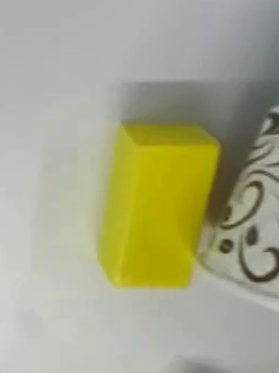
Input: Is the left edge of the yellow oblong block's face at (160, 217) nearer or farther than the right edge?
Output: Nearer.
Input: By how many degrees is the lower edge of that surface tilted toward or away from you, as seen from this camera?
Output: Away by 24°.
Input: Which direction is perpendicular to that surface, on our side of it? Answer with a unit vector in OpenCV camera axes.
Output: (0.22, 0.36, -0.91)
